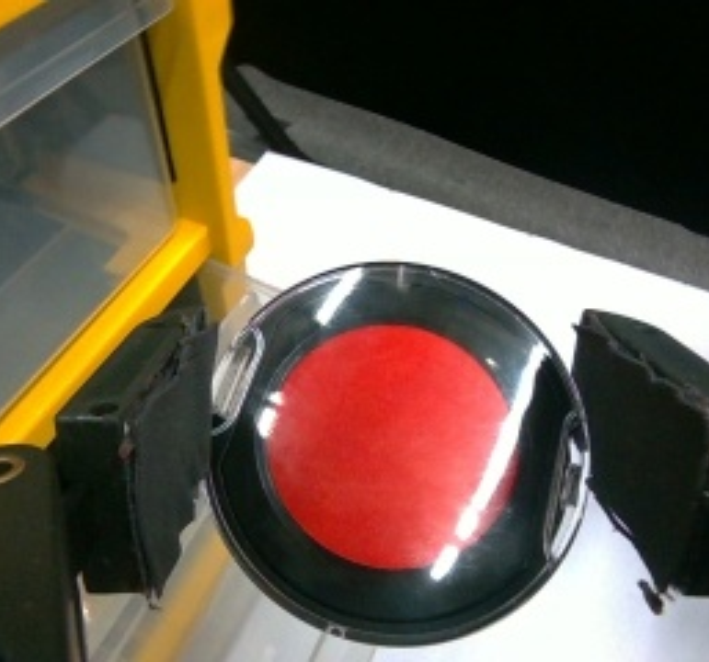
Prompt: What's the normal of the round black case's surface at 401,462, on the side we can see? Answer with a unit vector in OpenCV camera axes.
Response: (0.05, -0.39, -0.92)

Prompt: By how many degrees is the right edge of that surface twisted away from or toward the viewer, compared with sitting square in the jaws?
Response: 1 deg away from the viewer.

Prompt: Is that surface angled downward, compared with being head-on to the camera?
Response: No.

